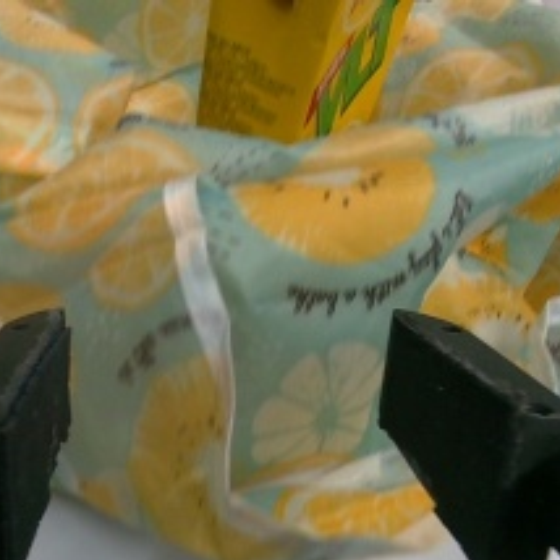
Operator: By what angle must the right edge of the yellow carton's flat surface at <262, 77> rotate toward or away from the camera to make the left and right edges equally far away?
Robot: Turn it 31° away from the camera.
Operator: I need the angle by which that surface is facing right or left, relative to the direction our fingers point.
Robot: 39° left.
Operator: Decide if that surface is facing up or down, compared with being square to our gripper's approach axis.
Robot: Down.
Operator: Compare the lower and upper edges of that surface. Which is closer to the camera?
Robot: The upper edge.
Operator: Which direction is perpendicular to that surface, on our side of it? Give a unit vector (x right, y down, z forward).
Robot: [-0.48, 0.52, -0.71]
